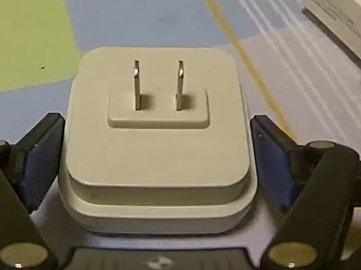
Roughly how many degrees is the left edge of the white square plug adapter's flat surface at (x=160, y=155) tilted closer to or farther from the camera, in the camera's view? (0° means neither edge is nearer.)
closer to the camera by 1°
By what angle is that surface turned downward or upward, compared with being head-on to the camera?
upward by 28°
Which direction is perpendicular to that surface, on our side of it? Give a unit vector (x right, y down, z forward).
[0.05, -0.50, -0.86]
